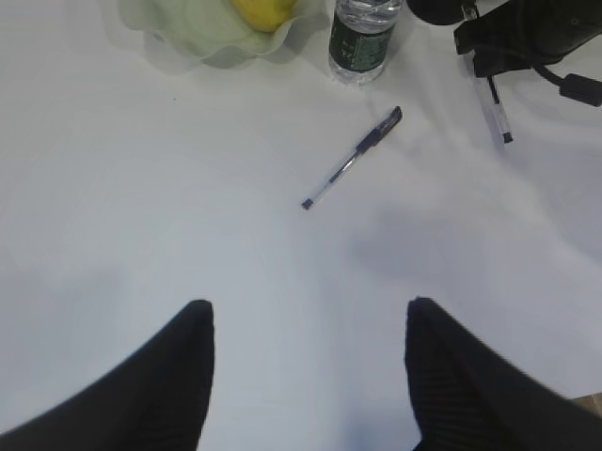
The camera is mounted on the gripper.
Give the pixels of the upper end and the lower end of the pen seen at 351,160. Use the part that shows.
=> 401,109 and 304,208
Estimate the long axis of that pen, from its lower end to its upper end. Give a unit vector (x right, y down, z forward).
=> [0.68, -0.70, 0.21]
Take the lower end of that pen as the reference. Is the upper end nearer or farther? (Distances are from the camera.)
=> Farther
